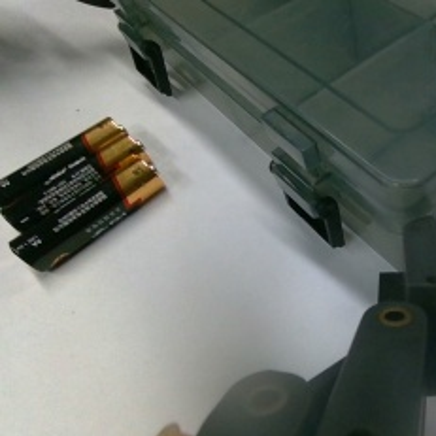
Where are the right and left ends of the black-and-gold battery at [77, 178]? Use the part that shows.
[137, 141] and [7, 221]

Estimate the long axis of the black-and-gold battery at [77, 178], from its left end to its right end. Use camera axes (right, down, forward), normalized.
x=0.75, y=-0.64, z=0.16

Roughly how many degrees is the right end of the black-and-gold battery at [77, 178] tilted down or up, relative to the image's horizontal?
32 degrees up.

